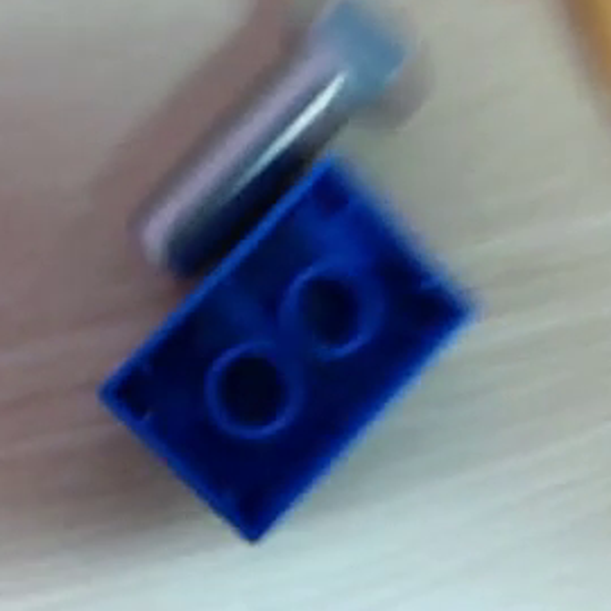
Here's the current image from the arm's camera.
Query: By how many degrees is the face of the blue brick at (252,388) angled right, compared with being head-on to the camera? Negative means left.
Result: 8
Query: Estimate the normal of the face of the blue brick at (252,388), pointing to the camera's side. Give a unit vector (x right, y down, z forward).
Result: x=0.19, y=-0.01, z=-0.98
